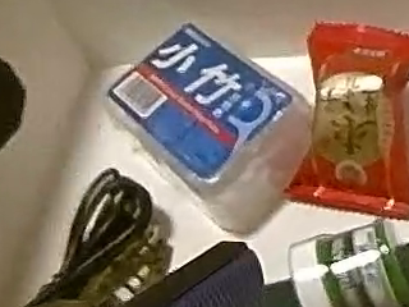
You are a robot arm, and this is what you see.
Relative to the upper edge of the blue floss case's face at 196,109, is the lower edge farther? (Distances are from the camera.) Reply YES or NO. NO
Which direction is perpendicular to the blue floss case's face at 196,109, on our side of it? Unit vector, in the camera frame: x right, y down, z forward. x=-0.37, y=-0.59, z=-0.72
